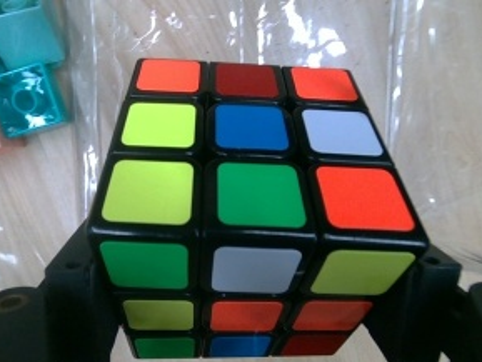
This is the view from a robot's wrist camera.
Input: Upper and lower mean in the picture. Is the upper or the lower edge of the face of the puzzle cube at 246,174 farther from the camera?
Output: upper
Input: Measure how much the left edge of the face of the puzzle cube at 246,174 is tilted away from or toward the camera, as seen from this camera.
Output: toward by 8°
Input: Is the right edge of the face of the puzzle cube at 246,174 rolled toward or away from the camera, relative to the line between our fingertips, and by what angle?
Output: away by 1°
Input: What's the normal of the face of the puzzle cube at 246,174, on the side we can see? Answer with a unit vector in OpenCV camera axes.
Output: [0.10, -0.63, -0.77]
